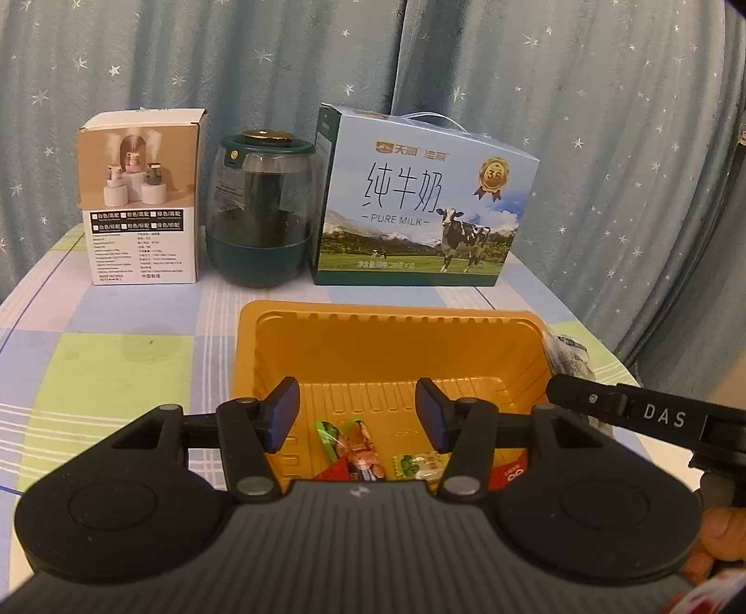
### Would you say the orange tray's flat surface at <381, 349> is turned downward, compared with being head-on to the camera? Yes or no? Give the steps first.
Normal (right, down, forward): x=0.24, y=0.45, z=-0.86
Result: yes

